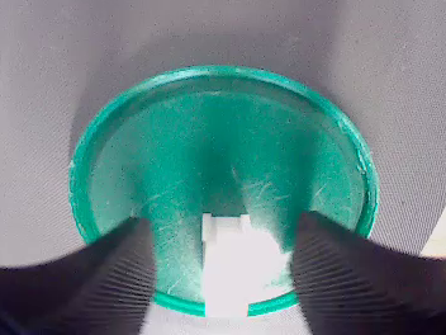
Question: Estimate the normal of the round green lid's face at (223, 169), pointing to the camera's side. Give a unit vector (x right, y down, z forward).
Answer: [-0.02, 0.31, -0.95]

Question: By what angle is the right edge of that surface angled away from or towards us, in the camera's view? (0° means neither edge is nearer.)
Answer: 1° towards

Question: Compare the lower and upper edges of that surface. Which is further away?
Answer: lower

